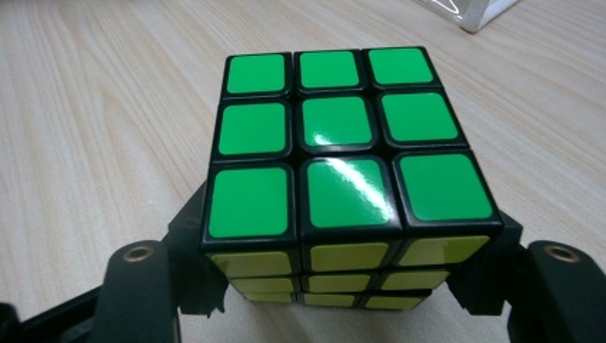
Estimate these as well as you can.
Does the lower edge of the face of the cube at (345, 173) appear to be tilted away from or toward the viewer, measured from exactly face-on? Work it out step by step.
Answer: Normal (right, down, forward): x=-0.06, y=-0.52, z=-0.85
Result: Toward
